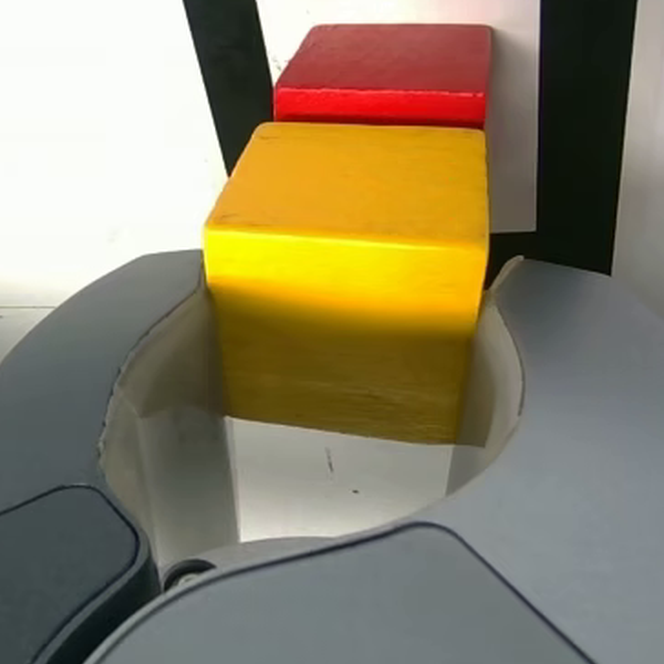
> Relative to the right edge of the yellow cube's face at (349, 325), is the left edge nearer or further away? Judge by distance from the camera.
Further away
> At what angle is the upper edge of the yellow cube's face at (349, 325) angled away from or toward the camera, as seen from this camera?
Toward by 35°
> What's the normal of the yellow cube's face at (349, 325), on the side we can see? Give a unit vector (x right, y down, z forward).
x=-0.16, y=0.58, z=-0.80
